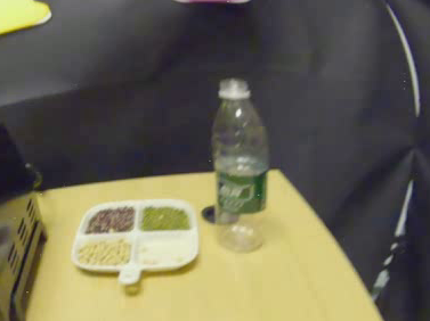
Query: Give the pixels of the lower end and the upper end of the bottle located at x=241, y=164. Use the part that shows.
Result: x=238, y=251 and x=232, y=79
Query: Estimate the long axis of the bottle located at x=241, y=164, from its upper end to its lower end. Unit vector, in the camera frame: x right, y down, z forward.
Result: [0.02, 0.94, 0.35]
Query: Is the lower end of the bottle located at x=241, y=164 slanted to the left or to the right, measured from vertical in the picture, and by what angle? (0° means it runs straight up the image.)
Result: to the right by 2 degrees
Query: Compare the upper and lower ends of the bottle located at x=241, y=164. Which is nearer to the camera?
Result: the upper end
